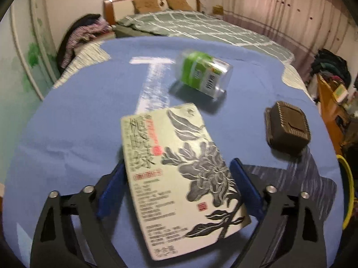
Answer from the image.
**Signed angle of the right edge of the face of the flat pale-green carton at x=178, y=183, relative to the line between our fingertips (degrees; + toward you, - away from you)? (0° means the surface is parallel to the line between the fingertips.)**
-1

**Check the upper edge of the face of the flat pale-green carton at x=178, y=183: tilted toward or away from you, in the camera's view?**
Away

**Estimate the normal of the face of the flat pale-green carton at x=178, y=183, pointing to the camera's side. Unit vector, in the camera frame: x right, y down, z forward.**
[0.04, -0.52, -0.86]

